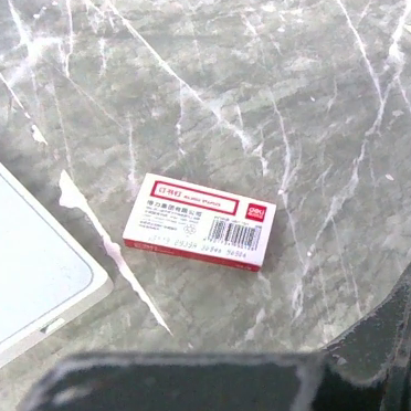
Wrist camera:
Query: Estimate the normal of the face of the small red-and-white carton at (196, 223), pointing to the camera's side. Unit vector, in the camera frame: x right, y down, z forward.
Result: (0.01, -0.35, -0.94)
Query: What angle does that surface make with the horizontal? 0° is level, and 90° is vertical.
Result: 1°
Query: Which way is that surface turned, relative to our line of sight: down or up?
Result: up
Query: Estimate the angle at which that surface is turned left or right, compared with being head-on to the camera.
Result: 0°
